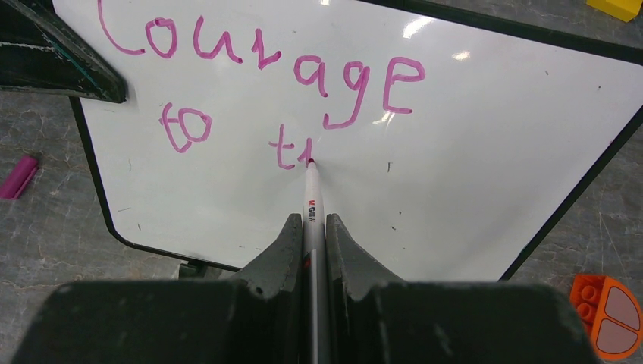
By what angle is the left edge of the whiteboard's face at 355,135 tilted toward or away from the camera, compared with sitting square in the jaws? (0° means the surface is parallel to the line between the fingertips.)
7° away

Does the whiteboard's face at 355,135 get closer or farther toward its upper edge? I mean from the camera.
closer

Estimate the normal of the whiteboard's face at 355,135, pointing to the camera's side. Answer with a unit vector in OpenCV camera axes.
(-0.12, 0.56, -0.82)

